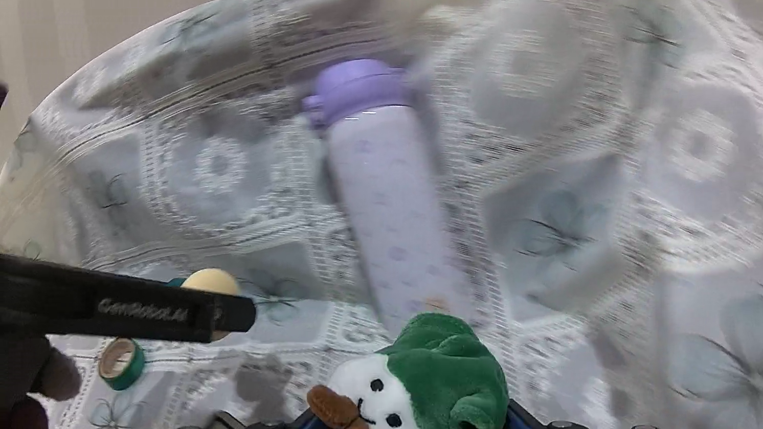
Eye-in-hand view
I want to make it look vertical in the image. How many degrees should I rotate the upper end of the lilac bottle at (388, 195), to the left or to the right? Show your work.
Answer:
Ends: upper (347, 61); lower (428, 332)
Result: Turn it right by 17°
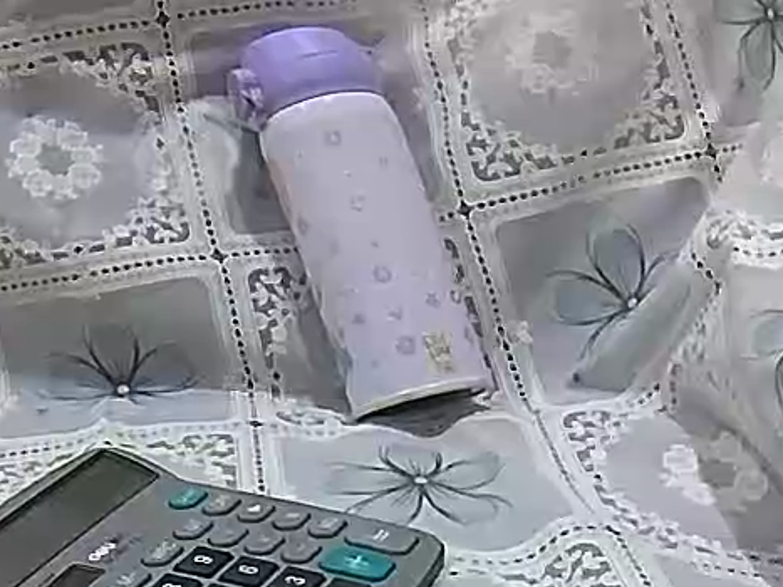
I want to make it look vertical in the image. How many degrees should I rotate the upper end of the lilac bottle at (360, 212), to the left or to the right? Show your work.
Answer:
Ends: upper (286, 27); lower (425, 403)
Result: Turn it right by 20°
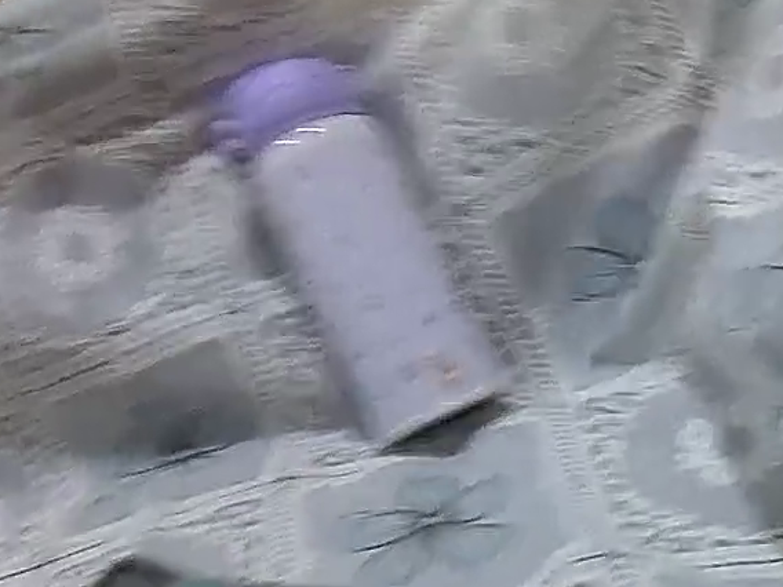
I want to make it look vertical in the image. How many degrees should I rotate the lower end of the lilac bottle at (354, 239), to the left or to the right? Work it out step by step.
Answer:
Ends: lower (445, 419); upper (262, 64)
Result: Turn it left by 27°
